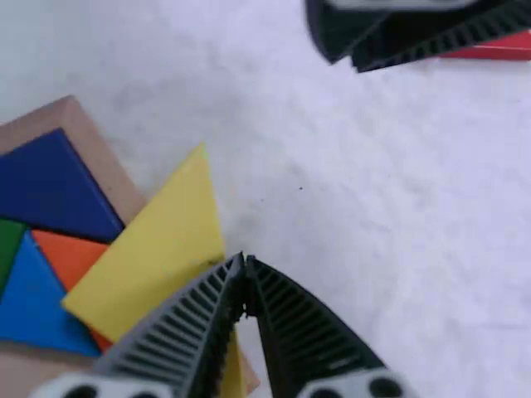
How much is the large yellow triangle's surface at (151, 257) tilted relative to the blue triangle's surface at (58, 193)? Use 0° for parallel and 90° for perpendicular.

13 degrees

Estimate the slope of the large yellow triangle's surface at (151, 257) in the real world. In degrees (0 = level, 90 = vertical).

13 degrees

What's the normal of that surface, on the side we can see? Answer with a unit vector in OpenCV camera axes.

[0.38, -0.16, -0.91]

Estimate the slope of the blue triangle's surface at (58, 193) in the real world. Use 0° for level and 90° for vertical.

3 degrees

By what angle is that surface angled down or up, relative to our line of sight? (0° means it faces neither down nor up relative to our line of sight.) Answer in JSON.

{"direction": "up", "degrees": 6}

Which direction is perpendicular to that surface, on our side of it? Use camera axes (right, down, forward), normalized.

[0.18, -0.08, -0.98]

